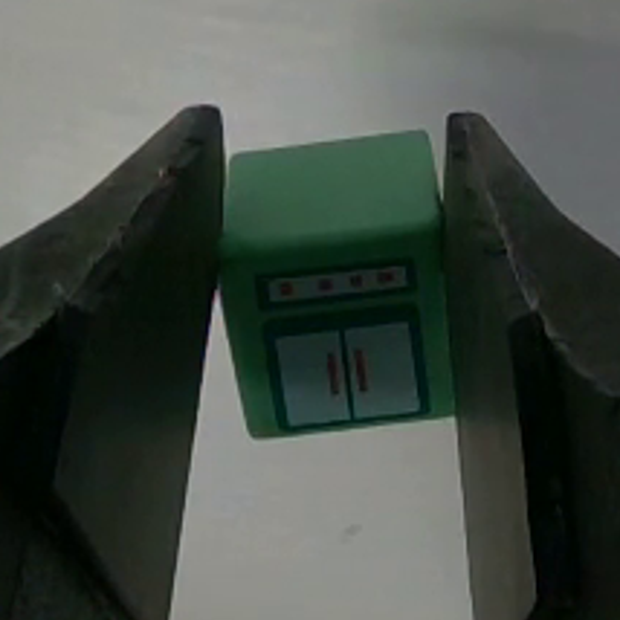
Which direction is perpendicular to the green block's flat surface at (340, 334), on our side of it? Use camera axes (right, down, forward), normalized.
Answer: (0.06, 0.55, -0.83)
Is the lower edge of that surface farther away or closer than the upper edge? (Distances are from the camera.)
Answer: farther away
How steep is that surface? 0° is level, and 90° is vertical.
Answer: 14°
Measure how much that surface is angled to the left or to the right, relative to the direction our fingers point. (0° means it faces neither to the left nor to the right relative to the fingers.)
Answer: 8° right
